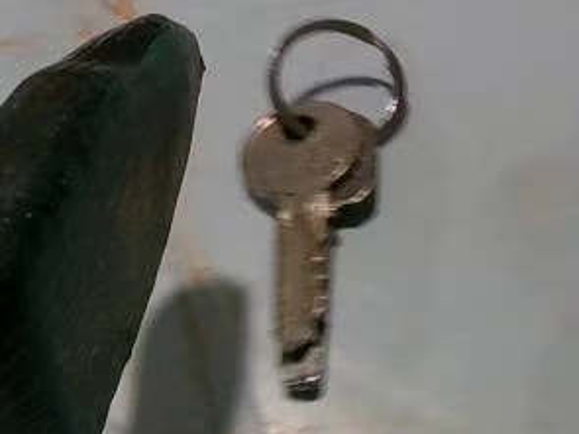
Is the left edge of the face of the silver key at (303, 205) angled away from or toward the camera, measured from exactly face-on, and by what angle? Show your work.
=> Normal (right, down, forward): [-0.13, -0.57, -0.81]
Result: 9° away
